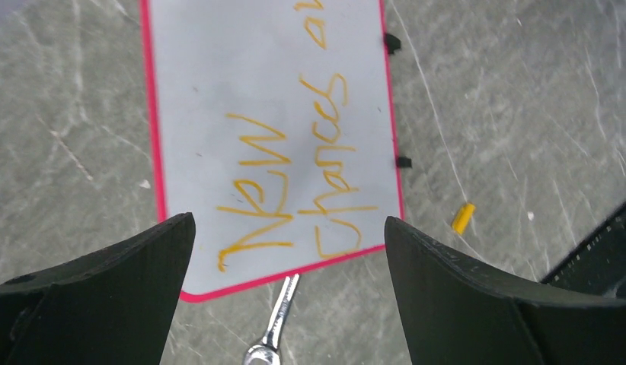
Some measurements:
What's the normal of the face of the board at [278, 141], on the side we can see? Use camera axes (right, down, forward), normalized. (0.63, -0.07, -0.77)
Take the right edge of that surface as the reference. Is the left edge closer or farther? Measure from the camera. Closer
